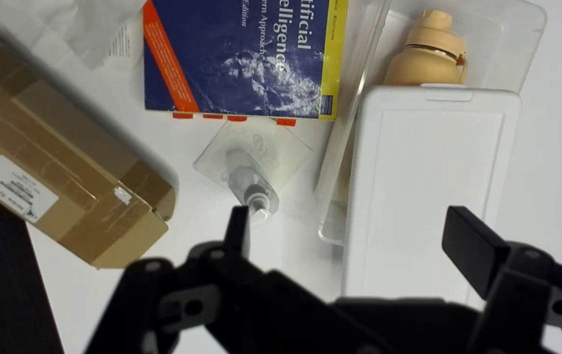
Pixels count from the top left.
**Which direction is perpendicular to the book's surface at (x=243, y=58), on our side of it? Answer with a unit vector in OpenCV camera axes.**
[0.21, 0.25, -0.94]

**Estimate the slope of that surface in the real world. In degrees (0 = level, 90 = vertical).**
4°

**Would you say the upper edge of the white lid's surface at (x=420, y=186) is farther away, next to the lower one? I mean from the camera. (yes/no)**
no

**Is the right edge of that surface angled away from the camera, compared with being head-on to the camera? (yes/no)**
yes

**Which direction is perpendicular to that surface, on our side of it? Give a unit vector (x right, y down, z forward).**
[0.18, 0.26, -0.95]

